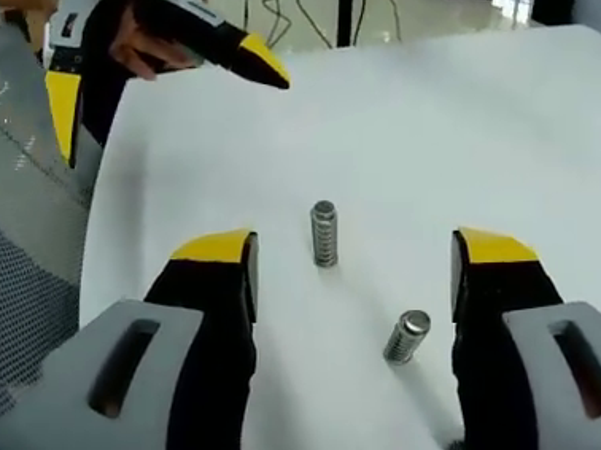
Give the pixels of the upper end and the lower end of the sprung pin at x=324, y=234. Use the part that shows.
x=323, y=200 and x=326, y=268

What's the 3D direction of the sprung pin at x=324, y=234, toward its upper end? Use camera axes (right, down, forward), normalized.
(-0.07, -0.63, -0.77)

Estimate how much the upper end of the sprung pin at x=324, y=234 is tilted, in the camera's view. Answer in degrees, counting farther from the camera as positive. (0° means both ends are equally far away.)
-53

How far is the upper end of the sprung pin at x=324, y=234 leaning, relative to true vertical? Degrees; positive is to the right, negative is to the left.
-1

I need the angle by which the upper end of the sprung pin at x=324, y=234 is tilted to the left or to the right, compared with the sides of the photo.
To the left by 3 degrees

